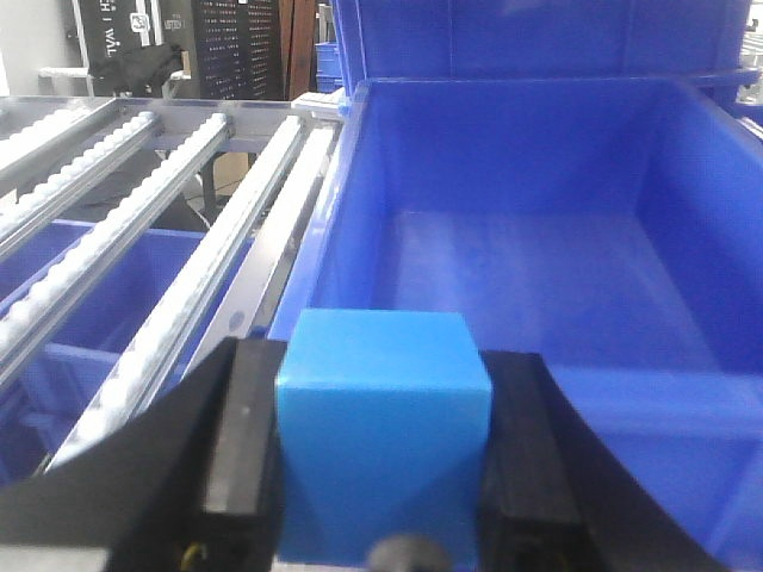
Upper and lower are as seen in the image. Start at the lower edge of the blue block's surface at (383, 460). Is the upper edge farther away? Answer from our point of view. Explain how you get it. Normal (right, down, forward): x=0.01, y=0.44, z=-0.90
Result: No.
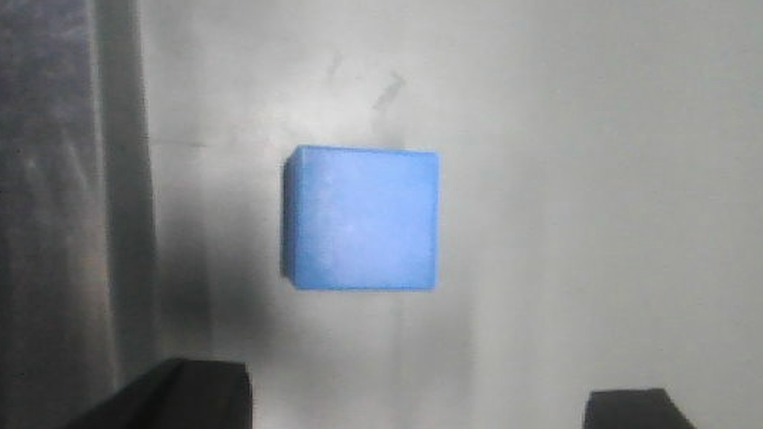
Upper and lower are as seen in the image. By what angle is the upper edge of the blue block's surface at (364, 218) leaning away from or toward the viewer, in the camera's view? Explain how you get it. Normal (right, down, forward): x=0.26, y=0.04, z=-0.96
Result: 3 degrees toward.
